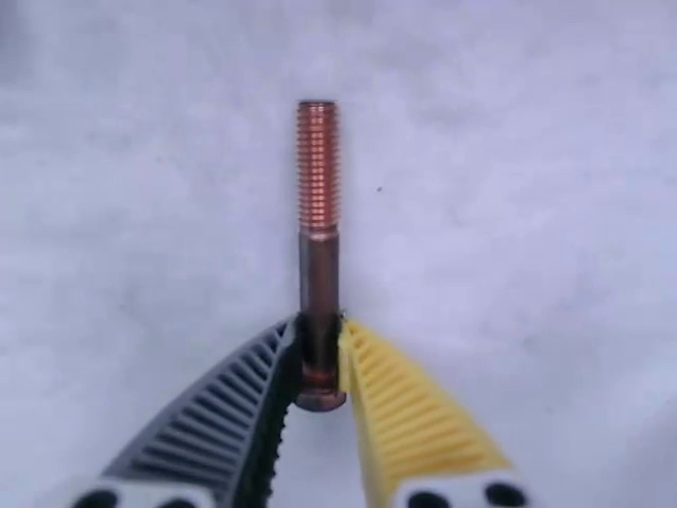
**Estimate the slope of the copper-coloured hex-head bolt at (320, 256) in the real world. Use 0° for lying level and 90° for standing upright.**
11 deg

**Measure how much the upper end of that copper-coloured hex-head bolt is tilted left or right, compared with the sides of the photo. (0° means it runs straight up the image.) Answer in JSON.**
{"direction": "none", "degrees": 0}

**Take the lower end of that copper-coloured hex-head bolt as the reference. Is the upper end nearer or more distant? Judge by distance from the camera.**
Nearer

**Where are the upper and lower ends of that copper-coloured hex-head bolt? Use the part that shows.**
(319, 101) and (321, 411)

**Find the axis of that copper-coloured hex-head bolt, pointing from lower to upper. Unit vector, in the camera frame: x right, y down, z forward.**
x=0.00, y=-0.98, z=-0.19

